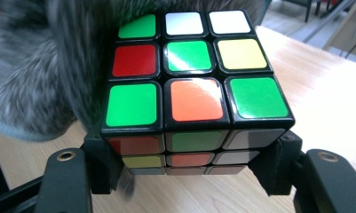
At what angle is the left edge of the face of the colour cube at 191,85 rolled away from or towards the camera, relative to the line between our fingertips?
Away from the camera by 3 deg.
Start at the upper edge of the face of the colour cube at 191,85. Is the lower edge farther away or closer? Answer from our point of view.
Closer.
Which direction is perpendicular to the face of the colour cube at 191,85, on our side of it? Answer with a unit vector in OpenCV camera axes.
x=0.00, y=-0.45, z=-0.89
